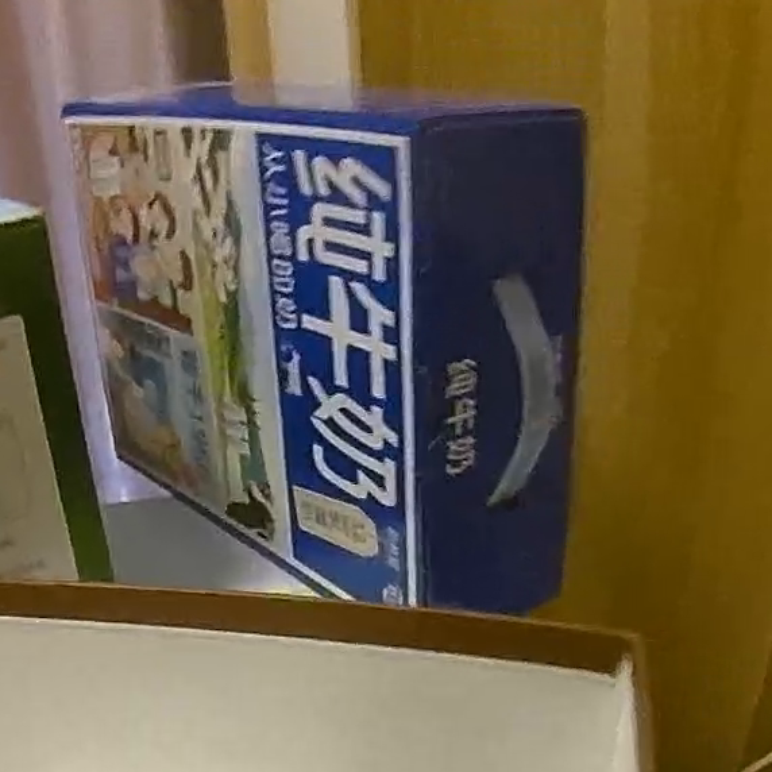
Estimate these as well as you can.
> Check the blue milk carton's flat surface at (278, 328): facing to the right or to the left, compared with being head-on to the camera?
Left.
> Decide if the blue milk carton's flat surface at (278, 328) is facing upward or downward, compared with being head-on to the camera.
Down.
